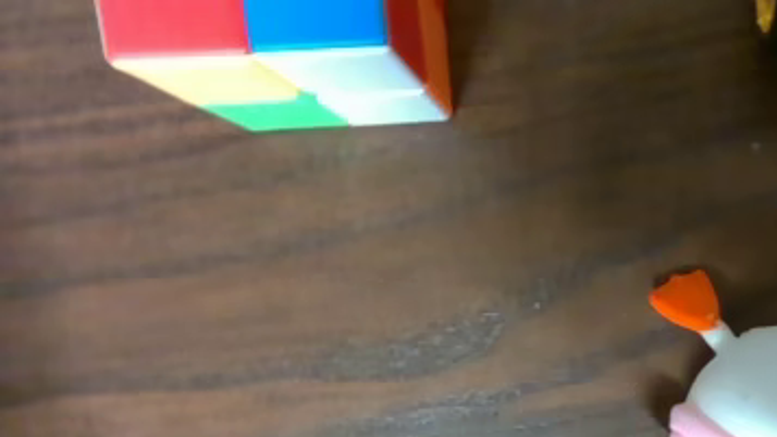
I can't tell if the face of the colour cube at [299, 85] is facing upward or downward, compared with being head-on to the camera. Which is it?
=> down
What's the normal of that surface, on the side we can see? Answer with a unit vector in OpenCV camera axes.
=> [0.08, 0.99, -0.15]
